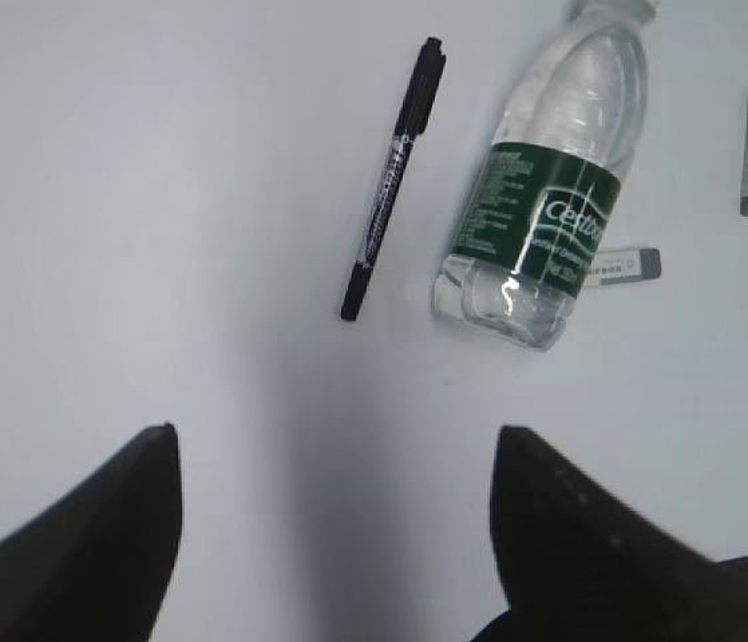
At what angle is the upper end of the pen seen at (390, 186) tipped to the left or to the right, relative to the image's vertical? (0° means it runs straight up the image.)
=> 18° right
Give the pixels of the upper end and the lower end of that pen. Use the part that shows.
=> (437, 39) and (346, 320)
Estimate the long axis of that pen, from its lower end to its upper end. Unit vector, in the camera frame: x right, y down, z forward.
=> [0.31, -0.95, -0.08]
